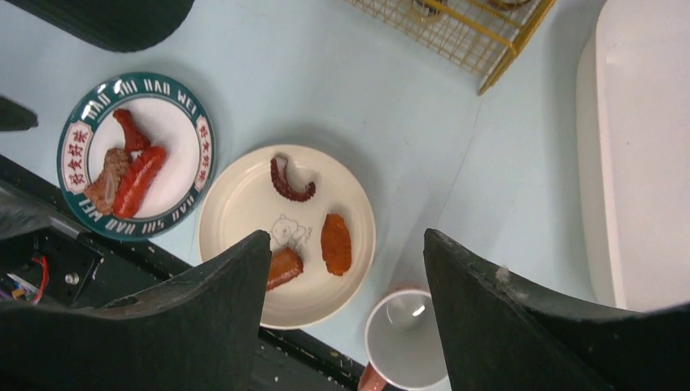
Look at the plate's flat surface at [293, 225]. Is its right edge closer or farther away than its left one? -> closer
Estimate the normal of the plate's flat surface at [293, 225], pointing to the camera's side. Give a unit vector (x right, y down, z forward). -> x=-0.12, y=-0.08, z=-0.99
